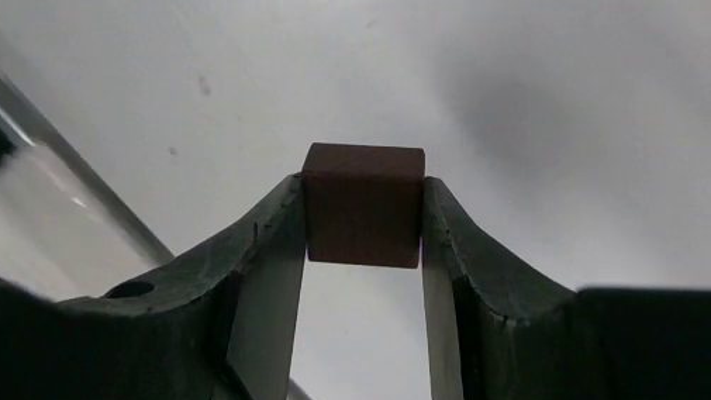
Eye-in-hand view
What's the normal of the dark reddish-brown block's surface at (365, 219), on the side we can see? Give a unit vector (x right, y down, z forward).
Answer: (-0.12, 0.55, -0.83)
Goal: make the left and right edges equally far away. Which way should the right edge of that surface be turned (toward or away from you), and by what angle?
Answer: turn it away from me by 8 degrees
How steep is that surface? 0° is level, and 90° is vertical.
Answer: 8 degrees
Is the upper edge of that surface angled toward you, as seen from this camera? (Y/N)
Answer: Y
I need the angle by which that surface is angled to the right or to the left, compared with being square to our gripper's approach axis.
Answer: left by 4 degrees
